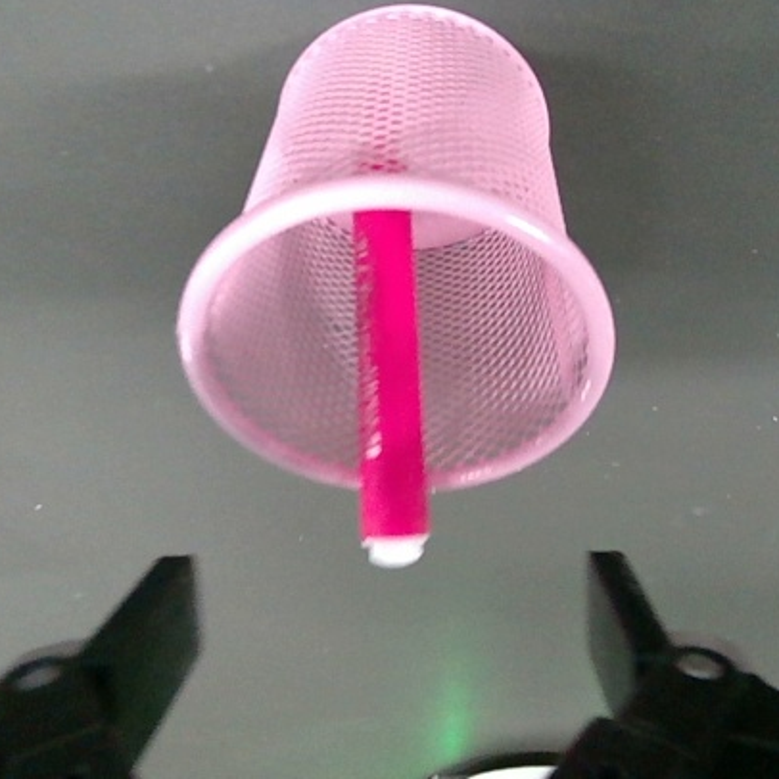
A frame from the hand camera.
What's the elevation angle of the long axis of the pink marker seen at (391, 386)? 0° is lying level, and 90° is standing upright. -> 41°.
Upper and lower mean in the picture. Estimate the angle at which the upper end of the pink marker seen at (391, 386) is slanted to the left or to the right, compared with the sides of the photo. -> Left by 3°.
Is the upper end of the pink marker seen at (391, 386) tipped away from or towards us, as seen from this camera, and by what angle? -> Towards by 6°.
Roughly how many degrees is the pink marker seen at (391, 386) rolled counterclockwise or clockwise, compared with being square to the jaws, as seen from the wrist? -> CCW by 1°.
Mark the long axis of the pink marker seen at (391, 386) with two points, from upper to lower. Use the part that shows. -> (384, 211) and (400, 566)
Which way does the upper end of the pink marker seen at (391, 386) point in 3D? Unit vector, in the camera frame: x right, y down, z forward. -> (-0.05, -0.99, -0.10)
